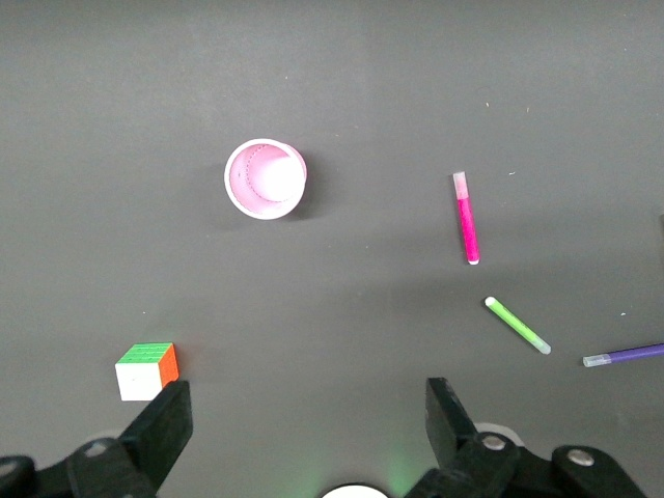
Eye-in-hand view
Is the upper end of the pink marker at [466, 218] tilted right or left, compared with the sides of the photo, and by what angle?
Left by 10°.
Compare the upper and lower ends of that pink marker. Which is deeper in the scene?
Lower.
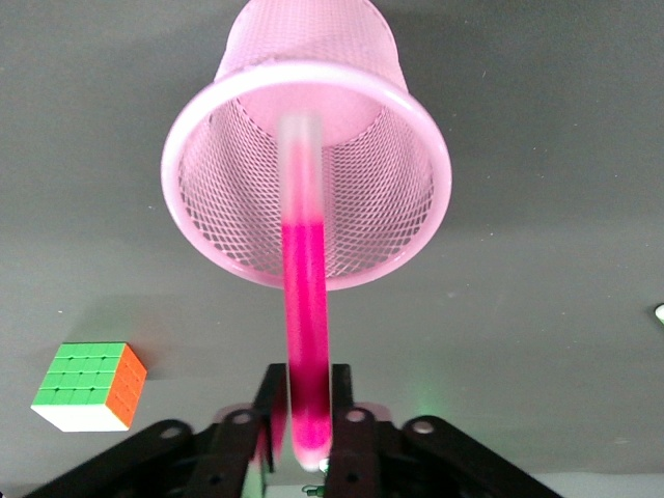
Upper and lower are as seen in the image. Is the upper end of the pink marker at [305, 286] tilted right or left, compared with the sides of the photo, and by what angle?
Left by 2°.
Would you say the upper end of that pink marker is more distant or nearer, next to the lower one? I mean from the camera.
Nearer.
